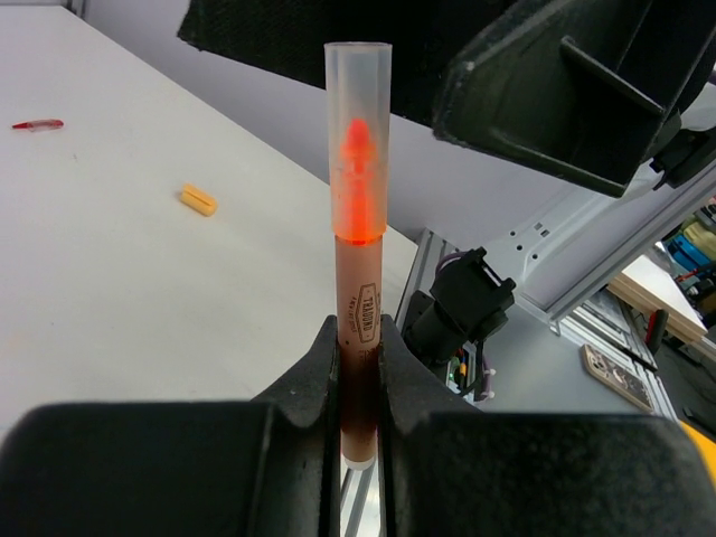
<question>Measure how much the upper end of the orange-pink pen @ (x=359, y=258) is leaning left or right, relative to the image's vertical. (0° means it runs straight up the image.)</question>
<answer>0 degrees.</answer>
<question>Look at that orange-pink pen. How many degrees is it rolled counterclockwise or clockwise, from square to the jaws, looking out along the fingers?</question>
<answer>0 degrees.</answer>
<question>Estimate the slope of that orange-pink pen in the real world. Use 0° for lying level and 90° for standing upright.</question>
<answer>58 degrees.</answer>
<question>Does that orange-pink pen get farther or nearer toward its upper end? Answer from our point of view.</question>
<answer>Nearer.</answer>
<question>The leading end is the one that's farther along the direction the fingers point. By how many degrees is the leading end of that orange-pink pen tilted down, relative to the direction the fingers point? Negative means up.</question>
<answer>-67</answer>
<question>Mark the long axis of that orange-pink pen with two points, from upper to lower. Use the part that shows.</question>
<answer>(x=358, y=43) and (x=361, y=468)</answer>
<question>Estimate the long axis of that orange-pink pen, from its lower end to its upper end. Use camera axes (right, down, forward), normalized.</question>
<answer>[-0.01, -0.89, -0.46]</answer>
